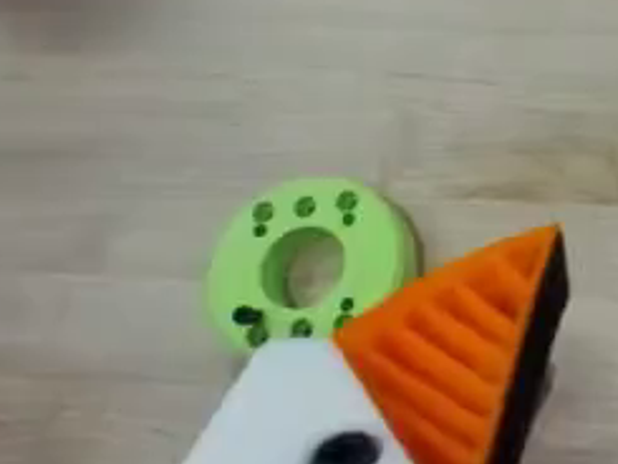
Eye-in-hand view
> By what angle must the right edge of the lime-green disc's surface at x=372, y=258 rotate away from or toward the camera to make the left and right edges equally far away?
turn it 24° away from the camera
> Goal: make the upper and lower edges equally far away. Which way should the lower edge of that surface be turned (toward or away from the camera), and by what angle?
turn it 17° away from the camera
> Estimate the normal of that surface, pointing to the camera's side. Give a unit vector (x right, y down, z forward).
(-0.44, -0.29, -0.85)
